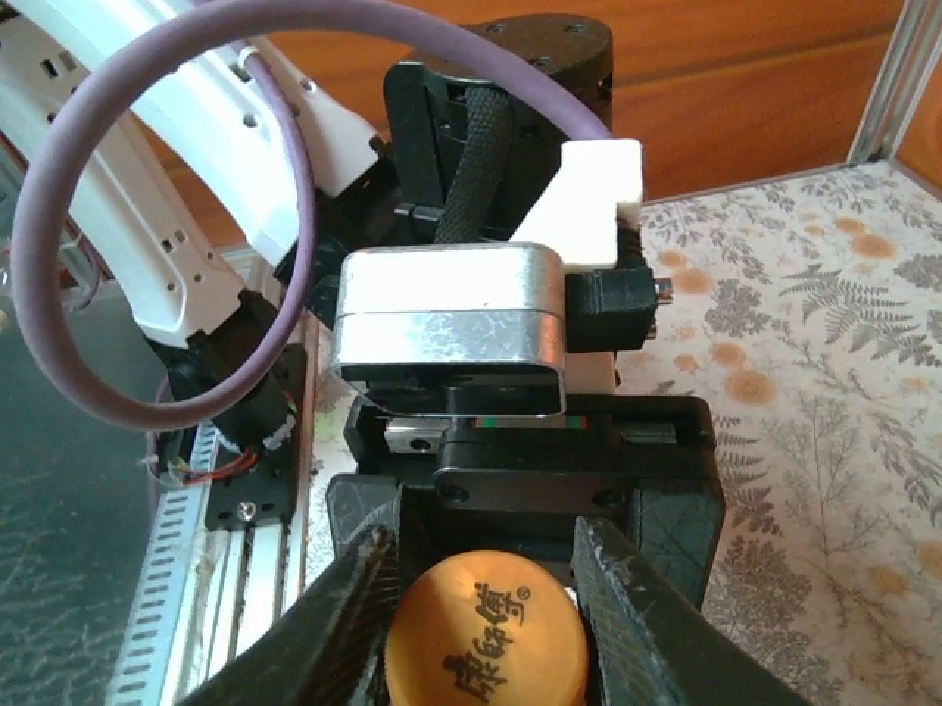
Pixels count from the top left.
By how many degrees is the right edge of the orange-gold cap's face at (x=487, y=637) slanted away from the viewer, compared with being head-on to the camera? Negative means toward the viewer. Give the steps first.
Normal (right, down, forward): x=-0.14, y=-0.58, z=-0.80
Result: -7
